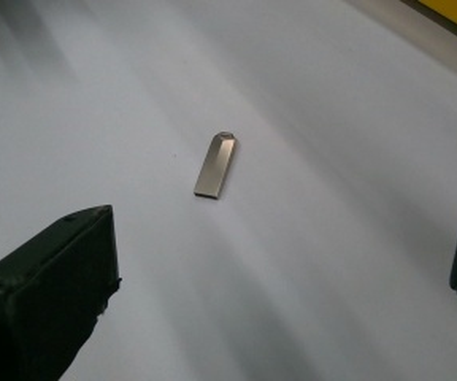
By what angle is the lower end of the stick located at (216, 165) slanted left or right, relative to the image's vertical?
Left by 19 degrees.

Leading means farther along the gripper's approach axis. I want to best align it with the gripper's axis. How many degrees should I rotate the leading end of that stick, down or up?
Turn it down by 43 degrees.

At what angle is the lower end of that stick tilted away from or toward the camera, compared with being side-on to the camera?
Toward the camera by 31 degrees.

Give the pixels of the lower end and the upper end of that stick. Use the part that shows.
(204, 197) and (227, 132)

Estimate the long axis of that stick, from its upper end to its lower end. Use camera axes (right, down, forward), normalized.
[-0.27, 0.85, -0.46]

